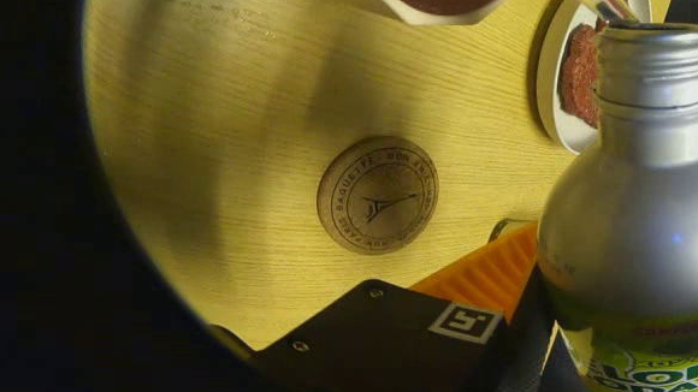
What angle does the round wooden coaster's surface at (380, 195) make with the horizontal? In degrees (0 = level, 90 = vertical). 2°
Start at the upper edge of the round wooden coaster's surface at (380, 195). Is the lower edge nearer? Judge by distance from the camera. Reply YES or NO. NO
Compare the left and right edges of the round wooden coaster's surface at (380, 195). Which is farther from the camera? right
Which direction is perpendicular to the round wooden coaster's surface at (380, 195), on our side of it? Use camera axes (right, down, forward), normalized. (0.47, 0.35, -0.81)
